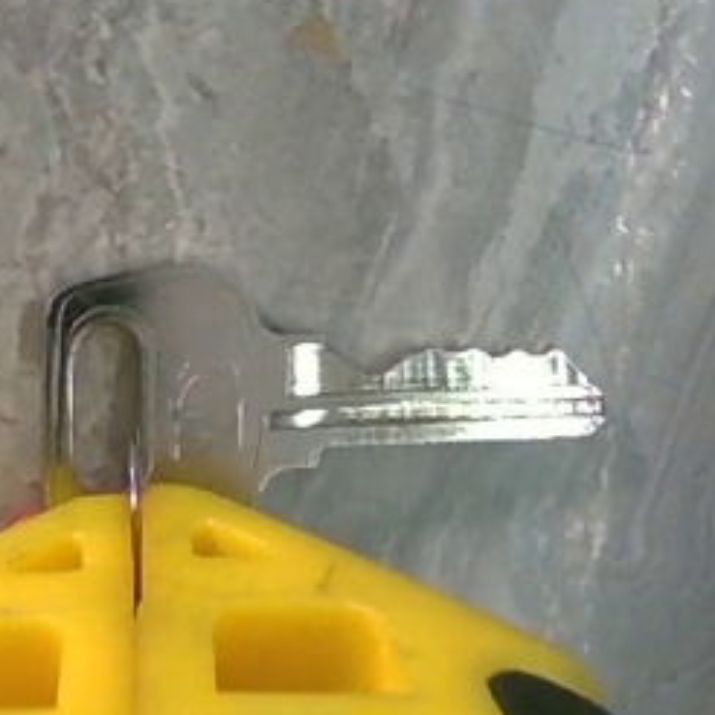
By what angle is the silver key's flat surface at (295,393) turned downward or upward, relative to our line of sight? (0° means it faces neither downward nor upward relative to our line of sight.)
Downward by 13 degrees.
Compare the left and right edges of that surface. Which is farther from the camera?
The right edge.
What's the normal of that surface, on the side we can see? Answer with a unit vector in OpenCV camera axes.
x=0.29, y=0.18, z=-0.94
